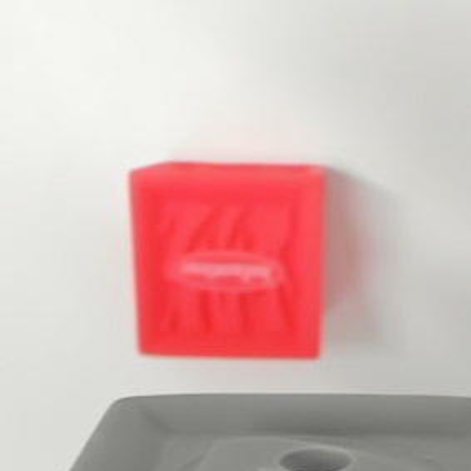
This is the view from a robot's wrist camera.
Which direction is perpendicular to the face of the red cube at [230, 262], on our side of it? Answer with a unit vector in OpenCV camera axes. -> [-0.13, 0.06, -0.99]
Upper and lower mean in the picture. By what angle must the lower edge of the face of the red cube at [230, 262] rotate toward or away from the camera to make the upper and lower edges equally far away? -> turn it 6° toward the camera
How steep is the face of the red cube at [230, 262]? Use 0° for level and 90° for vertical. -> 2°
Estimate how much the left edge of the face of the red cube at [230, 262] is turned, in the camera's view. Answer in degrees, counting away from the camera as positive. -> 8
